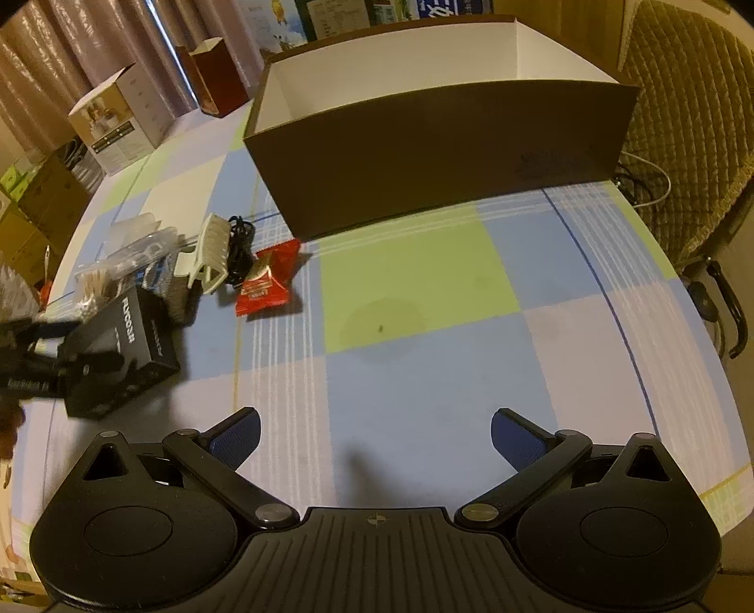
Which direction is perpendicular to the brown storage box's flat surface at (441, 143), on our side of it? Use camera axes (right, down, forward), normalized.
x=0.18, y=0.83, z=-0.53

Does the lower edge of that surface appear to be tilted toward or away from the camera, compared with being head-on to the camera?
away

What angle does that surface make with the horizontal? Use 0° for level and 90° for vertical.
90°

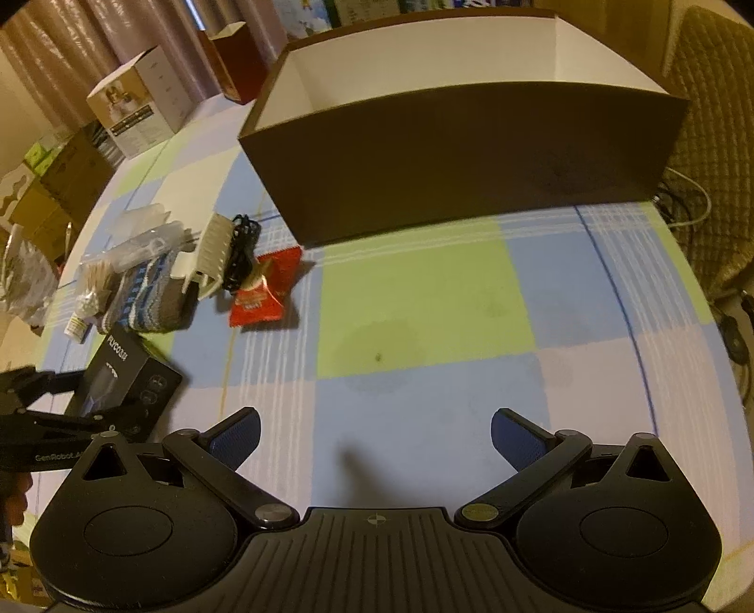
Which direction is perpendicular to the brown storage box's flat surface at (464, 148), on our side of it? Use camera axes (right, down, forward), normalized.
x=0.07, y=0.85, z=-0.52

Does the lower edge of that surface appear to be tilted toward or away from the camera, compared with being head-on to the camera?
away

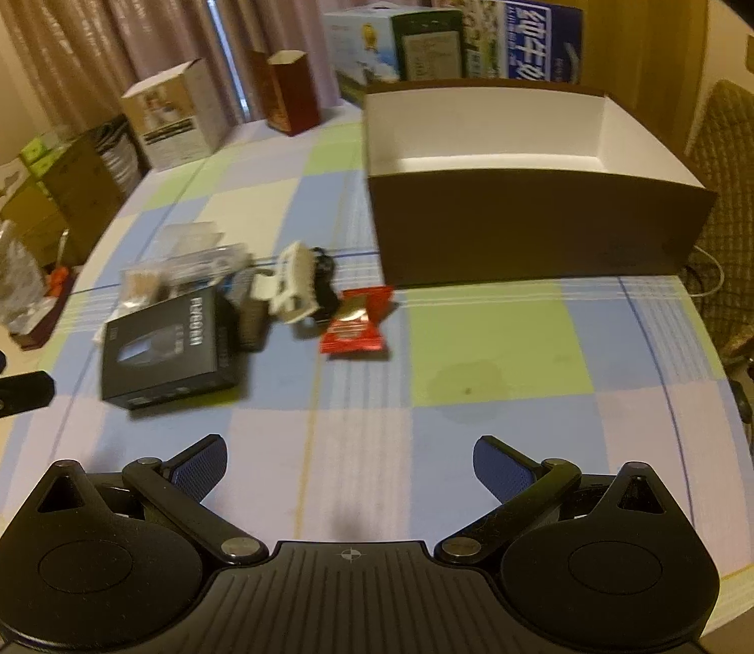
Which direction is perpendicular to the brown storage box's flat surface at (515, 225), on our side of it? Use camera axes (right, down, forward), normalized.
x=0.03, y=0.80, z=-0.60

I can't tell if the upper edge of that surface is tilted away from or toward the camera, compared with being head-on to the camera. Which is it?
toward

